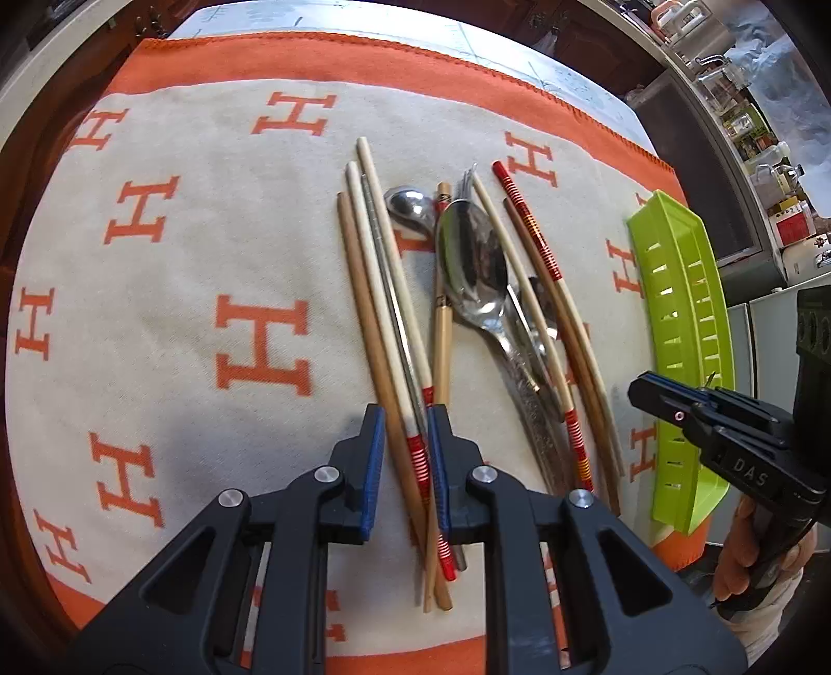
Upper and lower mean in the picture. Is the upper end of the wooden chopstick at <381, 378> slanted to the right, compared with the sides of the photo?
No
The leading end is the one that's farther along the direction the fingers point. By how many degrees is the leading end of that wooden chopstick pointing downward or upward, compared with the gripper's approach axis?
Up by 66 degrees
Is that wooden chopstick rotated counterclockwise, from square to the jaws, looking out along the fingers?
Yes
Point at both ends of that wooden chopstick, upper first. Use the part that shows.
<341, 192> and <430, 561>
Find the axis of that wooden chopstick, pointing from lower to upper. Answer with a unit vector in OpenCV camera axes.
(-0.24, -0.96, 0.11)
